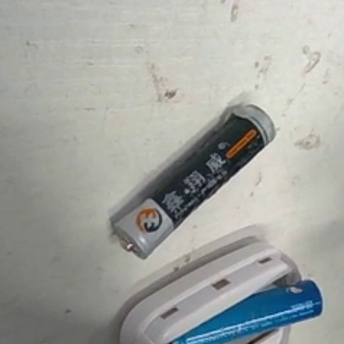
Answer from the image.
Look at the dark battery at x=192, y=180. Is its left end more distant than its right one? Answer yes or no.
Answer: no
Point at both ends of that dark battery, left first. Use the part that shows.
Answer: x=123, y=246 and x=264, y=112
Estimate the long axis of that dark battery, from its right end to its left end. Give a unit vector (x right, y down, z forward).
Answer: x=-0.70, y=0.63, z=-0.34
